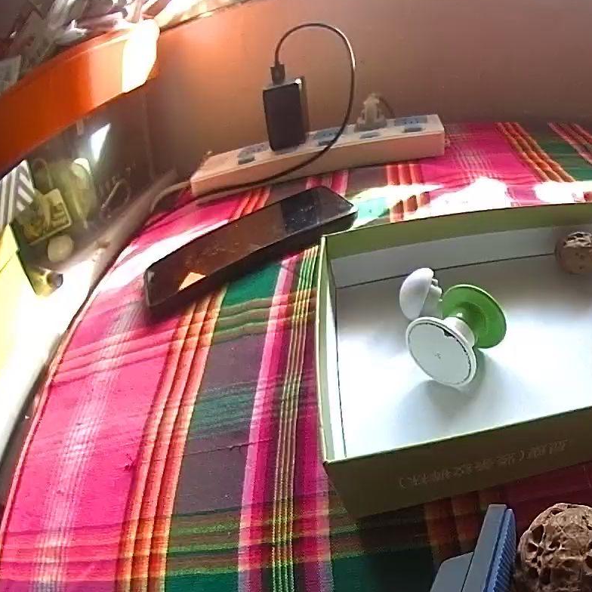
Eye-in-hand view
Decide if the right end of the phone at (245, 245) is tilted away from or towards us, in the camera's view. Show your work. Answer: Ends: right (351, 198); left (145, 303)
Axis, left to right (right, down, forward): (0.88, -0.43, 0.20)
Result: Away from us.
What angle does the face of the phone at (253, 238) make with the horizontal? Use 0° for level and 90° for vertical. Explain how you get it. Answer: Normal (right, down, forward): (-0.27, -0.80, -0.53)
Up: (-0.26, -0.80, -0.54)
Result: 1 degree.
